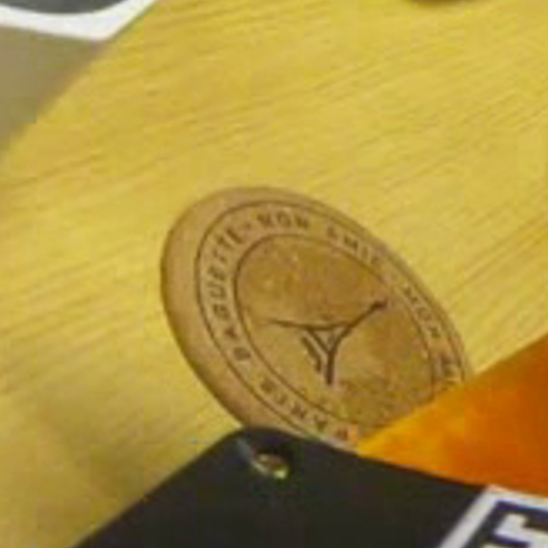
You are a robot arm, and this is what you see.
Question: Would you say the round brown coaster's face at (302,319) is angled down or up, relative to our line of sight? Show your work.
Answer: Normal (right, down, forward): (0.49, -0.48, -0.73)
Result: up

